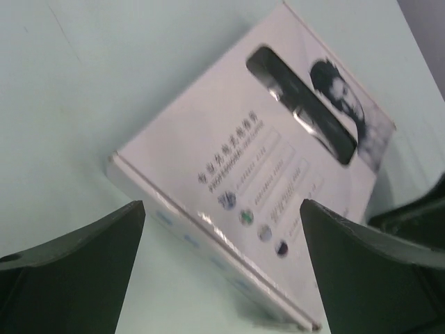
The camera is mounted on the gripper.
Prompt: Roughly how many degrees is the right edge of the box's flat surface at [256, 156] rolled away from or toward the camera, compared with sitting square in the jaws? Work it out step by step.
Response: Normal (right, down, forward): (0.41, -0.27, -0.87)
Line between the fingertips: (1.00, -0.01, -0.03)
Result: 26 deg away from the camera

